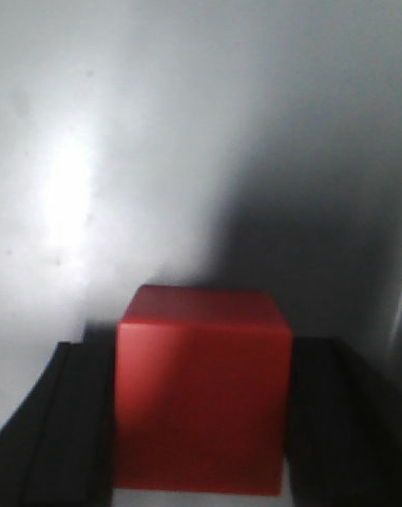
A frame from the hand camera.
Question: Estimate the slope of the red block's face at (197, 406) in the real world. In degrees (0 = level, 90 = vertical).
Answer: 4°

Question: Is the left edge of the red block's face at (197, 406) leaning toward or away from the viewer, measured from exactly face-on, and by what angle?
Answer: toward the viewer by 2°

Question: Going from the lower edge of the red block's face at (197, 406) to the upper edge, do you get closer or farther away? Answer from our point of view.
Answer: closer

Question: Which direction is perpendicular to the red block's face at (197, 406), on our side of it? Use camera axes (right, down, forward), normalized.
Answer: x=0.03, y=0.08, z=-1.00

